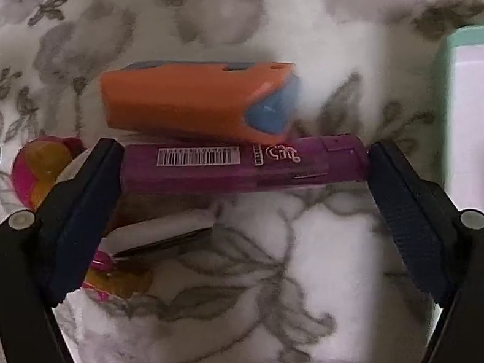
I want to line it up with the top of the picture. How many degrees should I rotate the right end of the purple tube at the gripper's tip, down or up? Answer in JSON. {"turn": "down", "degrees": 2}
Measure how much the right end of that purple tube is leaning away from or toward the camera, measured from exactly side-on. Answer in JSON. {"direction": "away", "degrees": 4}
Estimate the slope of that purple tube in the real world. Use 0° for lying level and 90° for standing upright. 20°.
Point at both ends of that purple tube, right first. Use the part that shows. [367, 158] and [121, 169]
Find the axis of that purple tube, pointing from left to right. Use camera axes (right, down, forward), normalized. x=1.00, y=-0.04, z=0.06
